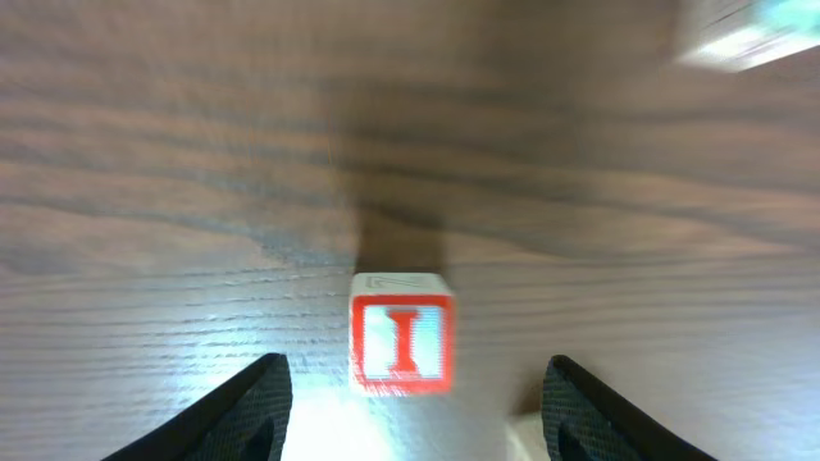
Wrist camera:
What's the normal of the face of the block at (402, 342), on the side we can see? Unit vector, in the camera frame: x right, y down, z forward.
x=0.11, y=0.09, z=-0.99
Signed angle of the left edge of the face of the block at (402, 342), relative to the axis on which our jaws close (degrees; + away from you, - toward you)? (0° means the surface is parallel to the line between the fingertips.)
-7
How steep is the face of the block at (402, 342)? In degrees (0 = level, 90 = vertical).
0 degrees
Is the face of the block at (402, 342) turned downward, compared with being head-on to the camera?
Yes
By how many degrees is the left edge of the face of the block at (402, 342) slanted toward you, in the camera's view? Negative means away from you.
6
